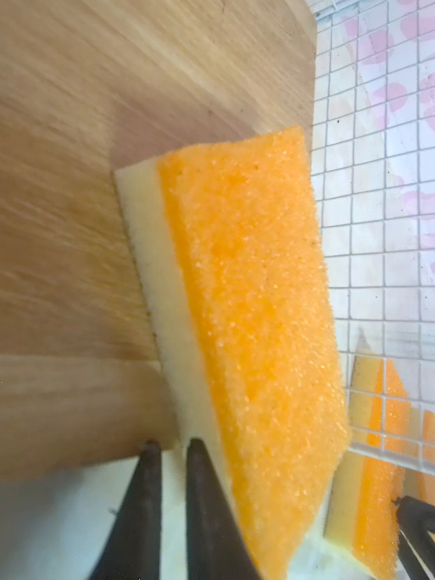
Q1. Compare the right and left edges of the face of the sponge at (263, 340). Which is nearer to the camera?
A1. left

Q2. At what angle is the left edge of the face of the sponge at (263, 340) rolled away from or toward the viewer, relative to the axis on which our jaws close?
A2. toward by 44 deg

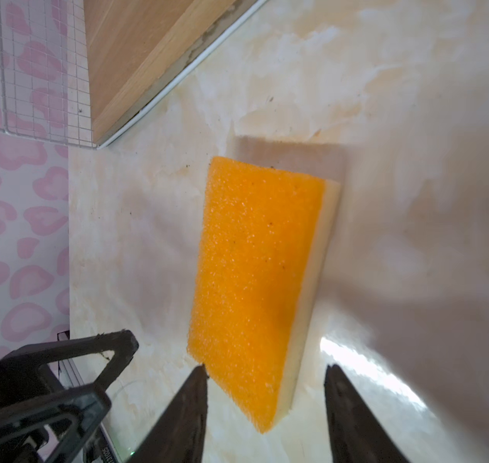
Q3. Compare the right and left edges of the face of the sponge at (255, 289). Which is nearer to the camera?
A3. right

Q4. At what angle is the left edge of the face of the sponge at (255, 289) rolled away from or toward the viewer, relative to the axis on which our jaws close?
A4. away by 41 deg

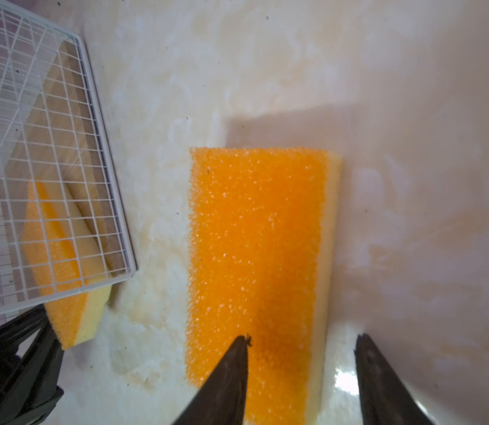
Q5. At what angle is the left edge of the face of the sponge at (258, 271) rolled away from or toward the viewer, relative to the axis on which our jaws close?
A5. away by 28 deg

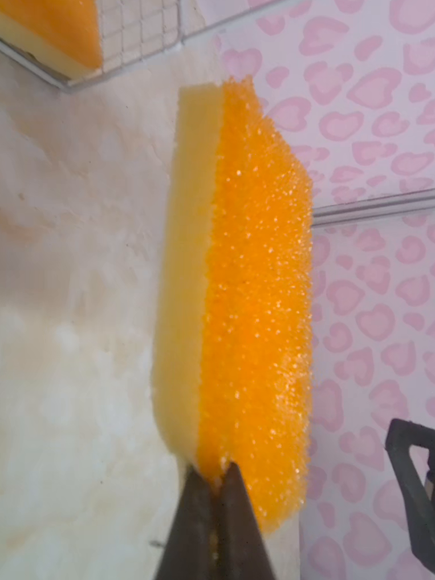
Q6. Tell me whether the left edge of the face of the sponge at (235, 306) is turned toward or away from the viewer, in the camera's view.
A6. toward

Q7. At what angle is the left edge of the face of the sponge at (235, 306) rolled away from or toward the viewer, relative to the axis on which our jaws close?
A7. toward by 59 deg

